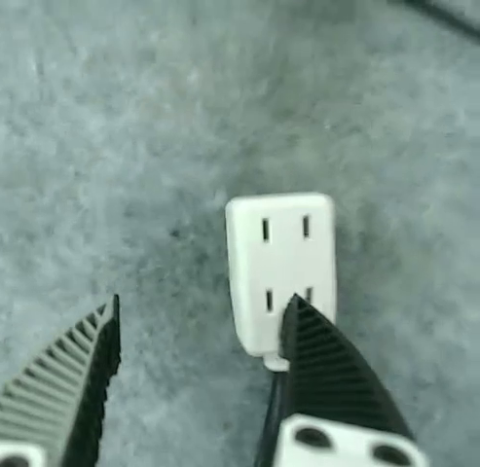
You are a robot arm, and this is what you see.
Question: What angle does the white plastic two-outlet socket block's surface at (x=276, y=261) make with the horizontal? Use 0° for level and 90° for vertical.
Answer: 8°.

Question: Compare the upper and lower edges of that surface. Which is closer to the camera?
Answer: Upper.

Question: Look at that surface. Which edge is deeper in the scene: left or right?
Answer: Right.

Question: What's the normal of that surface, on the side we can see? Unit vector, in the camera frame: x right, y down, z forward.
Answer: (0.24, 0.11, -0.96)

